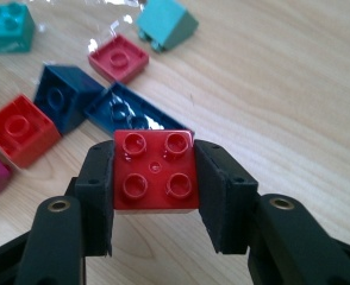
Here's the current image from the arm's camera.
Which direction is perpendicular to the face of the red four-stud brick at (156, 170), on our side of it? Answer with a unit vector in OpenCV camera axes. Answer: (0.16, -0.36, -0.92)
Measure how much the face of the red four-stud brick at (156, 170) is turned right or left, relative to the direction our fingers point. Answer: 0°.
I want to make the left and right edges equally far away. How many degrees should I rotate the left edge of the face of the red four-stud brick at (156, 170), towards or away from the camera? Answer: Turn it 5° away from the camera.
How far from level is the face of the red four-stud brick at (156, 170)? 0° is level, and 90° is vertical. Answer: 4°.
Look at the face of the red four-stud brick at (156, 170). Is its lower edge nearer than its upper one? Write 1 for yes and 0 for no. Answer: 1
